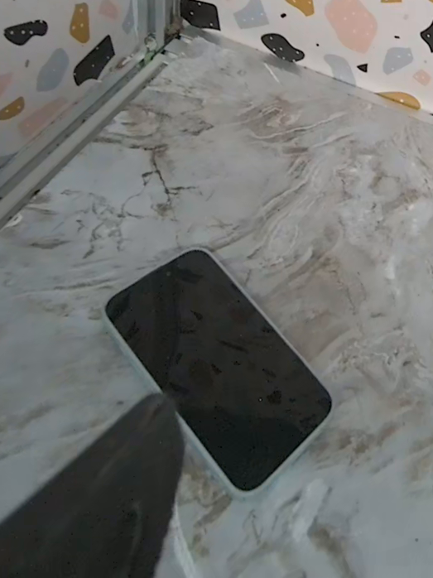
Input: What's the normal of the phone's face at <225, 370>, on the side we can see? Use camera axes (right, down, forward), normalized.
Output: [0.03, -0.54, -0.84]
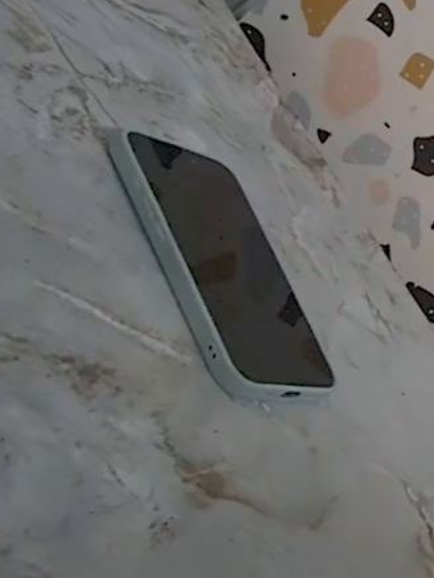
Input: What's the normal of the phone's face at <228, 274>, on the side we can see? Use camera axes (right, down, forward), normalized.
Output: [0.64, -0.59, -0.50]
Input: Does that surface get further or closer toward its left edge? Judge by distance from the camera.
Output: Closer
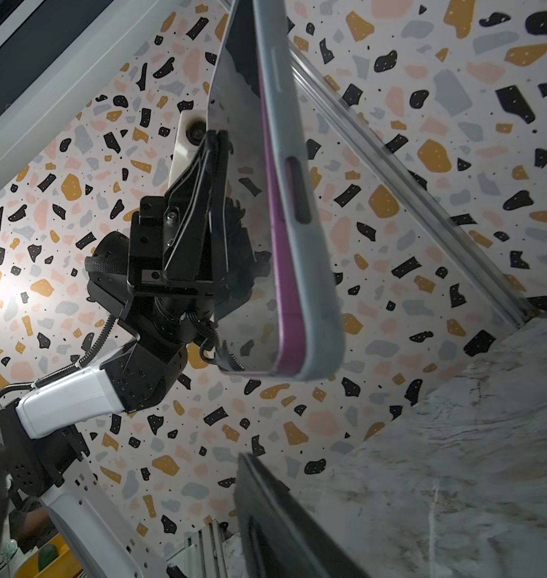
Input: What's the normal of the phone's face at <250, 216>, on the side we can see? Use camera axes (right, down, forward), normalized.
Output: [-0.93, -0.02, -0.38]
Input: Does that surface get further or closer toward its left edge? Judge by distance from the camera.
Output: Further
